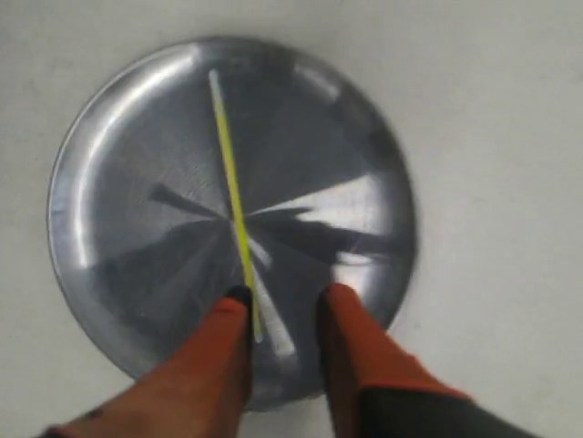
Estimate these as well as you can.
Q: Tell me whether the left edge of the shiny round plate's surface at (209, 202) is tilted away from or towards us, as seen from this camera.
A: Away.
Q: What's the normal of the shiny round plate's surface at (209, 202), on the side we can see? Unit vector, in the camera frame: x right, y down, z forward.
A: (-0.11, 0.03, -0.99)
